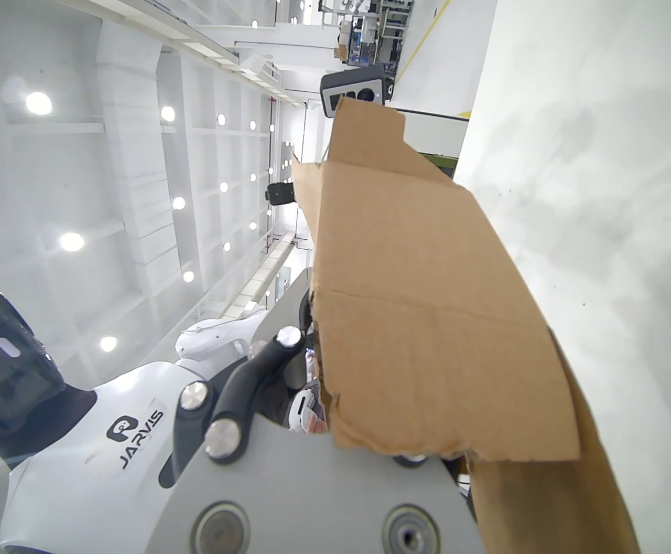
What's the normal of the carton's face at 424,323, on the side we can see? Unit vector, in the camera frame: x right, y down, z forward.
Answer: x=0.17, y=-0.53, z=-0.83
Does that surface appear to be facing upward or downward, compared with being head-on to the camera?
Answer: Up.
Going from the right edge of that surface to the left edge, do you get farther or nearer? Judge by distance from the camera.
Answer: Nearer.
